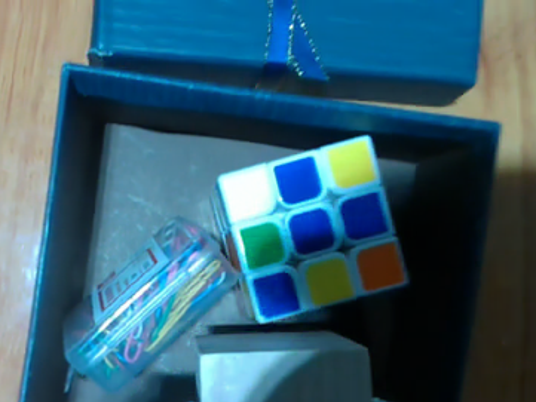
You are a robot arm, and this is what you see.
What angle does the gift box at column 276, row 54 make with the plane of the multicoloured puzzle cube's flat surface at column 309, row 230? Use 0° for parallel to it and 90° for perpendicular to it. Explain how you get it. Ends: left column 90, row 42; right column 478, row 66
Axis, right to left (right, down, forward): x=-0.99, y=-0.07, z=-0.15
Other normal: x=0.12, y=-0.10, z=-0.99
Result: 2 degrees
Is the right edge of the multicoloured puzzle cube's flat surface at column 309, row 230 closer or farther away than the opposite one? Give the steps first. Normal (right, down, forward): x=0.12, y=-0.10, z=-0.99
Result: farther away
